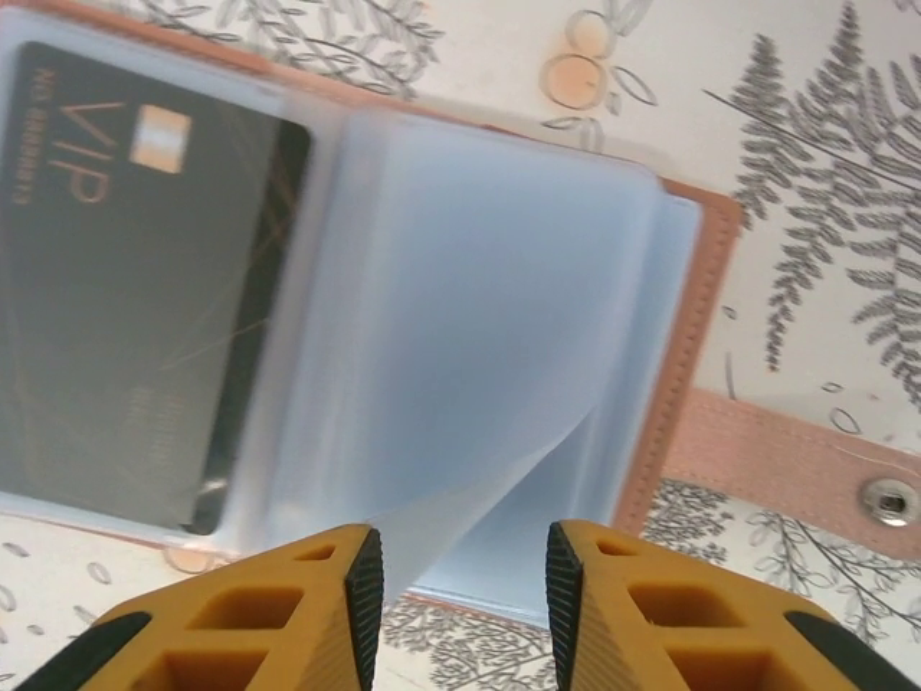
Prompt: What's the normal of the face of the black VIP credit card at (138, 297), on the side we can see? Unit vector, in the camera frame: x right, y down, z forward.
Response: [0.02, 0.13, -0.99]

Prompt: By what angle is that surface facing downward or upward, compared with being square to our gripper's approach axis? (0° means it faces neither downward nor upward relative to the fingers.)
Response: 19° upward

